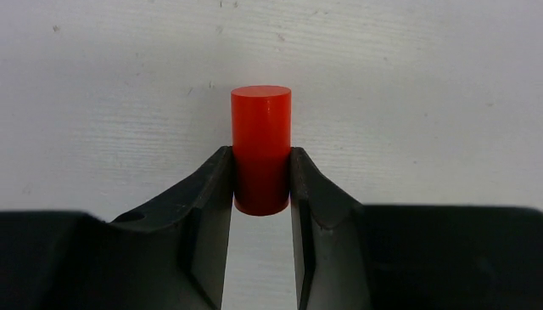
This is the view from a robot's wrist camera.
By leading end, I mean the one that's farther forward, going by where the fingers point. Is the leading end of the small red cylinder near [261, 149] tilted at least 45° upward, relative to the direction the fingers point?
Yes.
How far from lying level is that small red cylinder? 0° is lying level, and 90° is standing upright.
6°.
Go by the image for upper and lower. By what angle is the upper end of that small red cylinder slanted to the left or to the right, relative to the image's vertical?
Right by 1°.
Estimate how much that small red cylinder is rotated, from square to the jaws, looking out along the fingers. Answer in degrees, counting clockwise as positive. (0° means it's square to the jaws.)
1
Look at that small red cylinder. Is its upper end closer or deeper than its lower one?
Closer.
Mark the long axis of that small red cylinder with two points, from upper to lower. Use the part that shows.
[262, 85] and [260, 216]
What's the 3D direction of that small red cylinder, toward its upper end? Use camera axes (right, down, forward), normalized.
x=0.02, y=-0.93, z=-0.37
